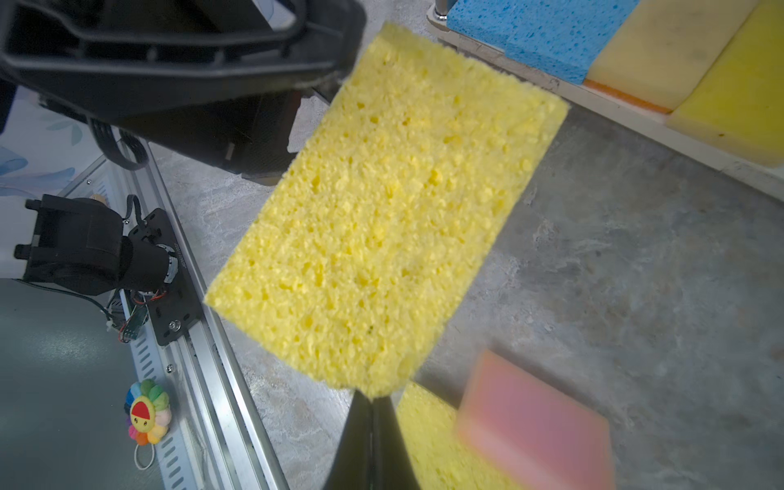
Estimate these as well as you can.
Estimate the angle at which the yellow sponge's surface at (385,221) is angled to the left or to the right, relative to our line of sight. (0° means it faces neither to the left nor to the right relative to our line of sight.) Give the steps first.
Normal (right, down, forward): (-0.04, -0.15, -0.99)
Result: 4 deg to the left
